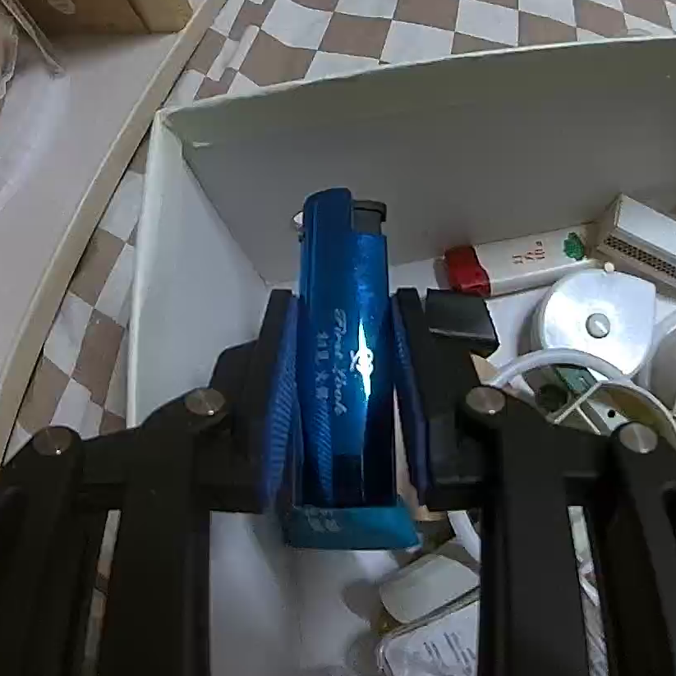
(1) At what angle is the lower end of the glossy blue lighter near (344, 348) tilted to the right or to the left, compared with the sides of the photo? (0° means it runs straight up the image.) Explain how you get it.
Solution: Ends: lower (354, 507); upper (335, 188)
Result: right by 3 deg
